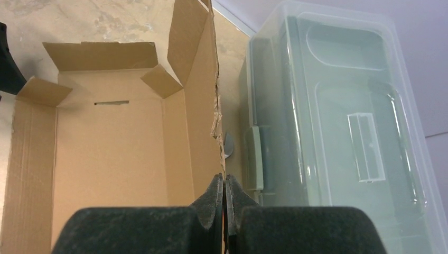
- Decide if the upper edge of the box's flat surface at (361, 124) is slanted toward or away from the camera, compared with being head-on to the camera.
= away from the camera
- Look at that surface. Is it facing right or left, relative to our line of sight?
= right
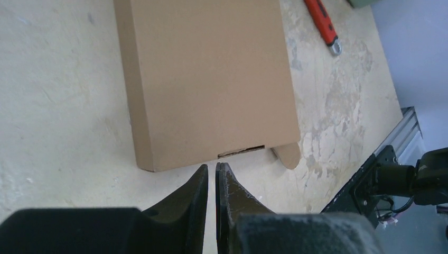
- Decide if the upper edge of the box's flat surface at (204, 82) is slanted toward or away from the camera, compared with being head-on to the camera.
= away from the camera
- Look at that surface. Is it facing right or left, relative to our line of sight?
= right
